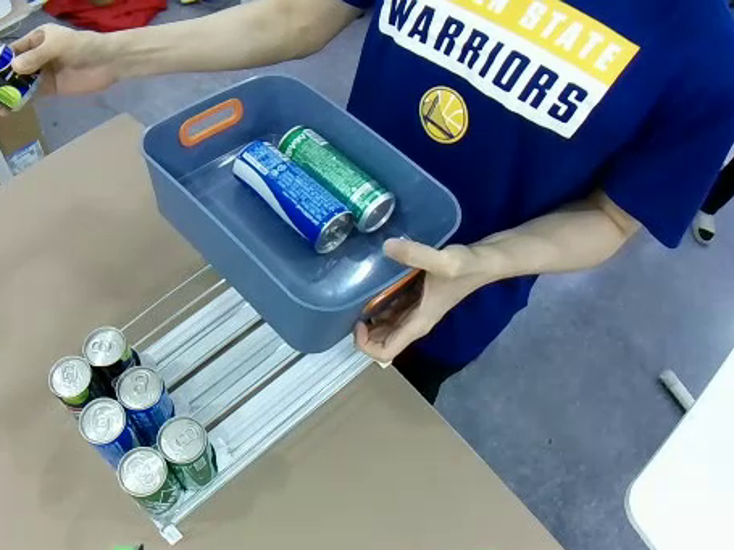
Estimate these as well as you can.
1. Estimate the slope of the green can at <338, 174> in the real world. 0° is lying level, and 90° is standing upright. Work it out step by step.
Ends: right <388, 219>; left <287, 131>
Axis, left to right (right, down, forward): x=0.68, y=0.68, z=-0.29
Up: x=0.15, y=-0.56, z=-0.81
Result: 2 degrees
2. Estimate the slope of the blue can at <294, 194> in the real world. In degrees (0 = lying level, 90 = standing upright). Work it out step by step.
Ends: right <346, 237>; left <240, 153>
Axis, left to right (right, down, forward): x=0.72, y=0.62, z=-0.31
Up: x=0.15, y=-0.56, z=-0.81
Result: 1 degree
